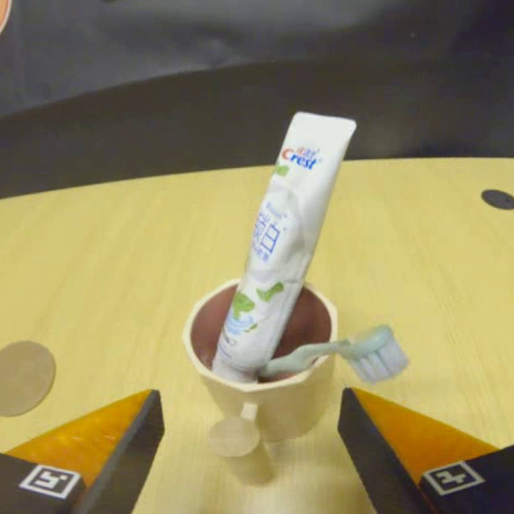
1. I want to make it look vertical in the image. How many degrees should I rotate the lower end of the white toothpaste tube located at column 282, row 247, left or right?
Turn it right by 19°.
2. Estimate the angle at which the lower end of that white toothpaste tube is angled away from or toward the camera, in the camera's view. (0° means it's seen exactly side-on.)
Away from the camera by 17°.
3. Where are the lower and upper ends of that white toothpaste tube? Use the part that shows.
column 234, row 381 and column 325, row 113
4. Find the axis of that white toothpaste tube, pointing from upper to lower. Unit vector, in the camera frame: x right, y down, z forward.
(-0.26, 0.92, 0.29)
